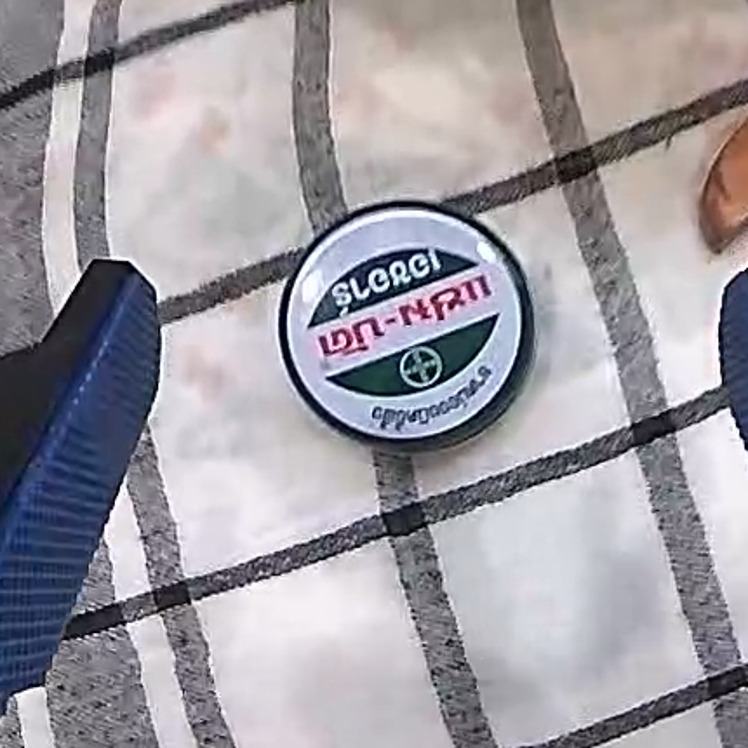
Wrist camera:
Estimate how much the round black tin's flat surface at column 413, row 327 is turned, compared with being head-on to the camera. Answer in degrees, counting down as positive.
-5
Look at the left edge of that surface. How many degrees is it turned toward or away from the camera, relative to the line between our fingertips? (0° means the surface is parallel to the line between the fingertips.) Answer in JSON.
{"direction": "away", "degrees": 4}
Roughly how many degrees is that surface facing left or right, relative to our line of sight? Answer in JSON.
{"direction": "left", "degrees": 4}
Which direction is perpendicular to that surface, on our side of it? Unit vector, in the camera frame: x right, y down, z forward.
x=-0.11, y=-0.04, z=-0.99
